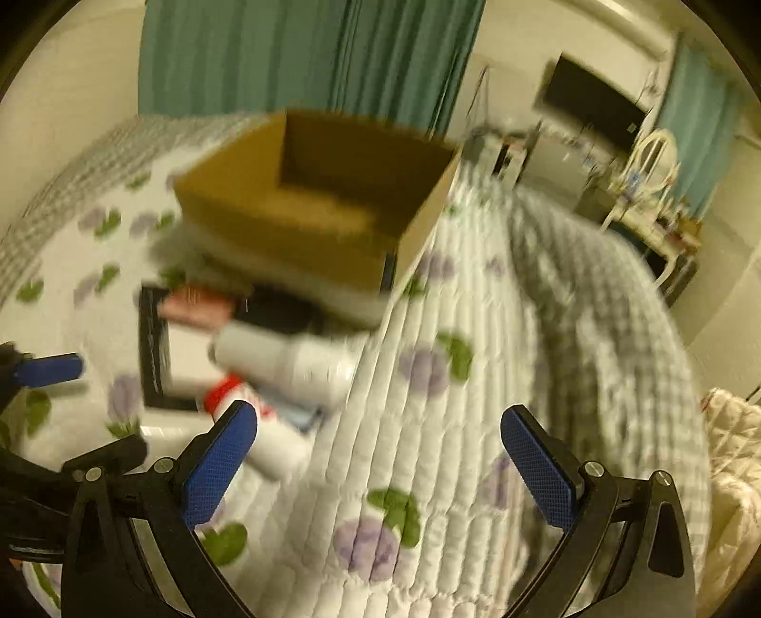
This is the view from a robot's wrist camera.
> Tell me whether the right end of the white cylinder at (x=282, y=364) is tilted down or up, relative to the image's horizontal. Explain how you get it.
Ends: right (x=351, y=385); left (x=215, y=339)
Result: down
